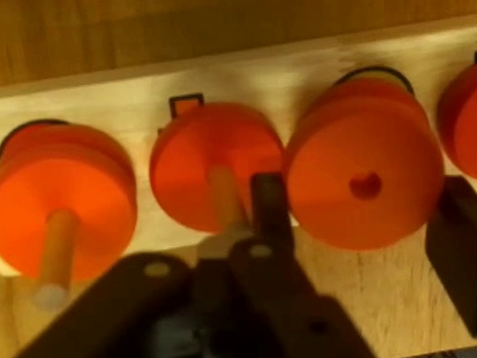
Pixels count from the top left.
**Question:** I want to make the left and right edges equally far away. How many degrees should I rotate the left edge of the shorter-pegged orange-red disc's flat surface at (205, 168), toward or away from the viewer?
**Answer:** Turn it away from the viewer by 6°

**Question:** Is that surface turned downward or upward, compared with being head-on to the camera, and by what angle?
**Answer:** Down by 25°

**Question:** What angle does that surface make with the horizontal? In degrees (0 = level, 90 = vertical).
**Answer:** 2°

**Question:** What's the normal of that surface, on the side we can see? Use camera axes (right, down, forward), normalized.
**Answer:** [0.13, 0.44, -0.89]

